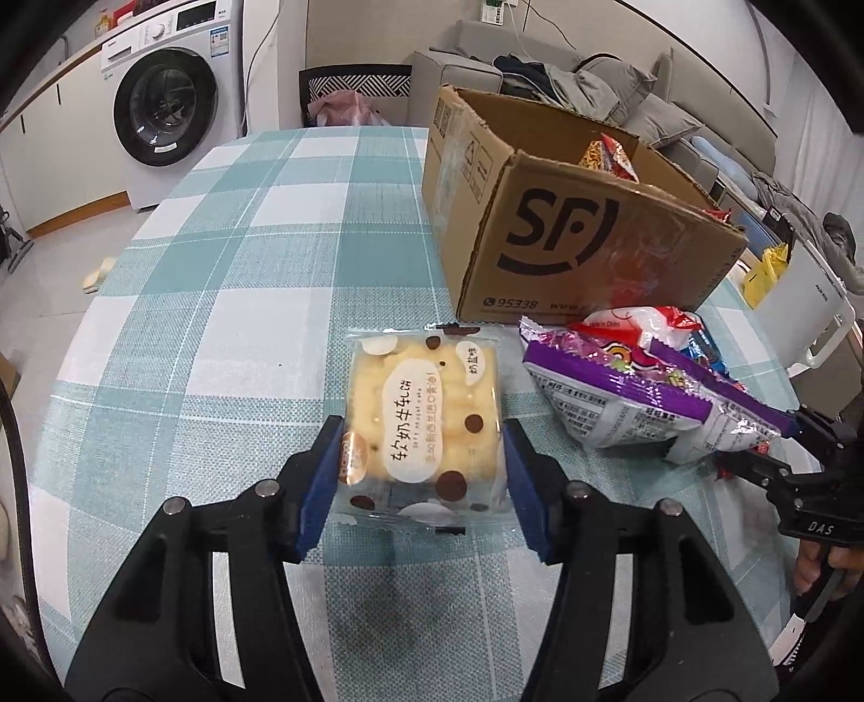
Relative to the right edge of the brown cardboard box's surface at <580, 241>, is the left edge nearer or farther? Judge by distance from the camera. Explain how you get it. Normal (right, down, forward): (0.09, 0.82, -0.57)
Result: nearer
